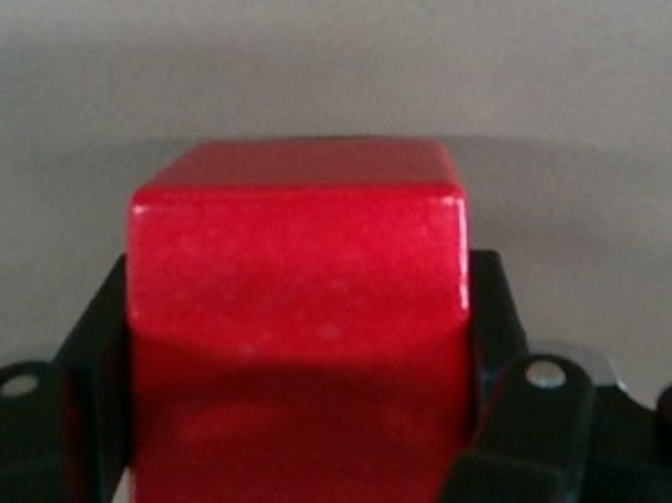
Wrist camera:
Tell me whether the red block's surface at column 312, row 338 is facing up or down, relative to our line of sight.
down
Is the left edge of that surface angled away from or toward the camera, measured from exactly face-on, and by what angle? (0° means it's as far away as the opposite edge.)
4° away from the camera
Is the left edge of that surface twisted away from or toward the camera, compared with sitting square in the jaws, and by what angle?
0°
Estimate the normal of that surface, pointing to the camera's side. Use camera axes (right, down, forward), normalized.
x=-0.03, y=0.28, z=-0.96
